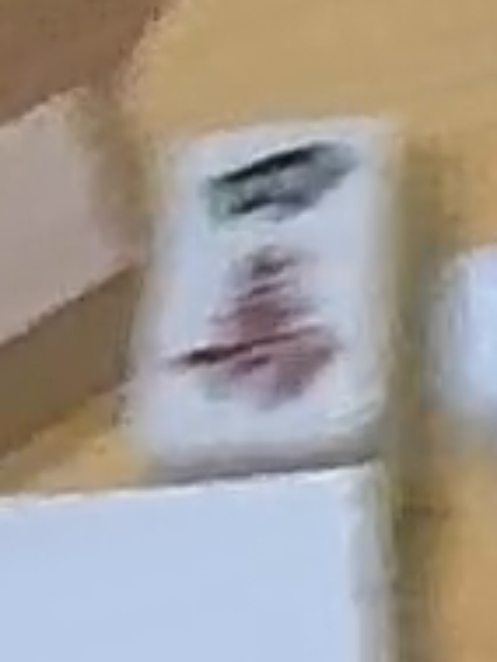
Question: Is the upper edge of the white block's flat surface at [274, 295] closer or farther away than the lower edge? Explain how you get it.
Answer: Normal (right, down, forward): (-0.41, -0.50, -0.76)
Result: farther away

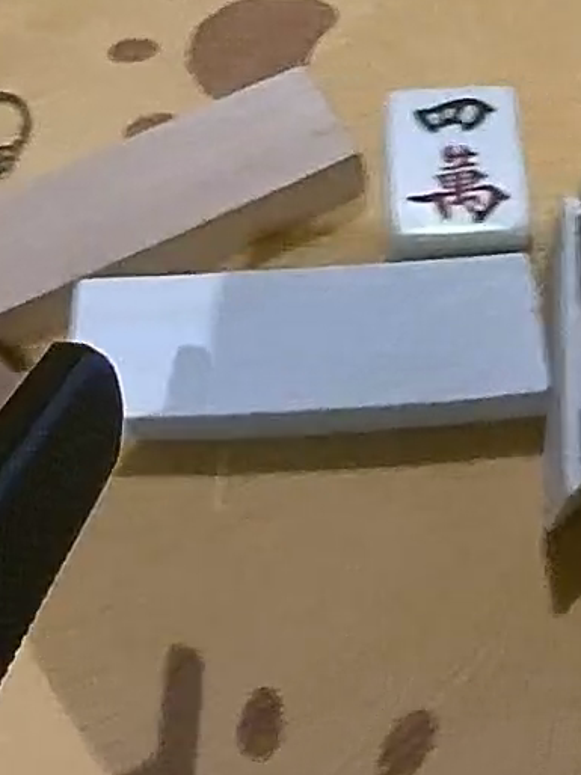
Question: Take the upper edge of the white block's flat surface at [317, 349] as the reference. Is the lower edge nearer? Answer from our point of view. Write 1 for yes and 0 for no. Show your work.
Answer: Normal (right, down, forward): (-0.15, -0.32, -0.93)
Result: 1

